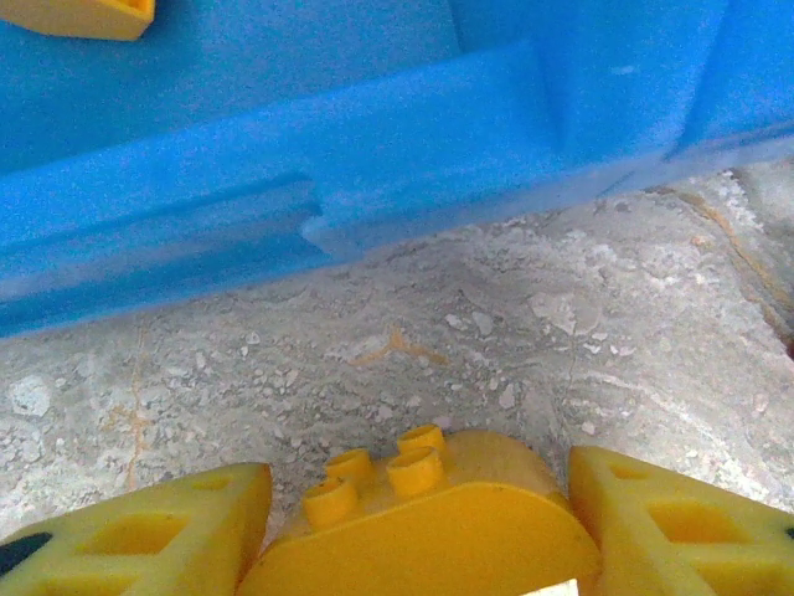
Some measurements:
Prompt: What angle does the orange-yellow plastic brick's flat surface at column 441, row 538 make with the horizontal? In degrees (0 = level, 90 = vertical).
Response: 2°

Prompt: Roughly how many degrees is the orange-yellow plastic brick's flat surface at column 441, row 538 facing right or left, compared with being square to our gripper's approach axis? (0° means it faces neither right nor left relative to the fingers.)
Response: Left by 3°

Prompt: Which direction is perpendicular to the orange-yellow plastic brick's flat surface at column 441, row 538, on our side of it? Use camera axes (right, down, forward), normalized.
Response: x=-0.07, y=0.03, z=-1.00

